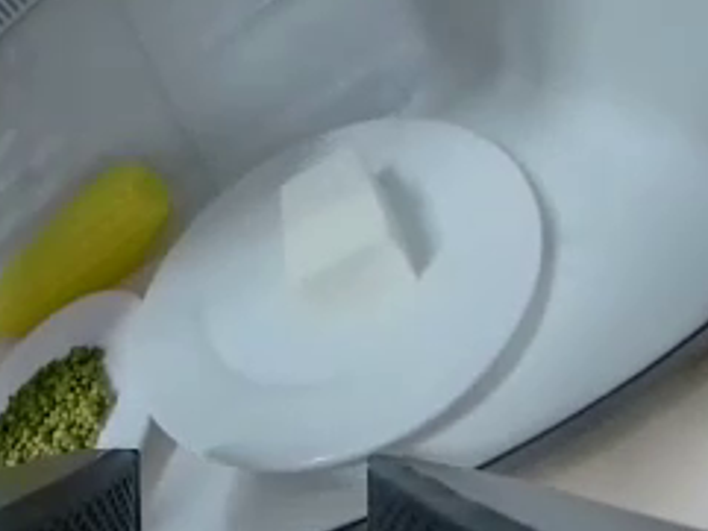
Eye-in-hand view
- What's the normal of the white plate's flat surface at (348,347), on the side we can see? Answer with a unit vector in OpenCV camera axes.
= x=-0.32, y=-0.54, z=-0.78
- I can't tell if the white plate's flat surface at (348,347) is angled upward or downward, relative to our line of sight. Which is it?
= Upward.
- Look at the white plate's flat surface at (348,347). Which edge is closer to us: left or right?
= The right edge.
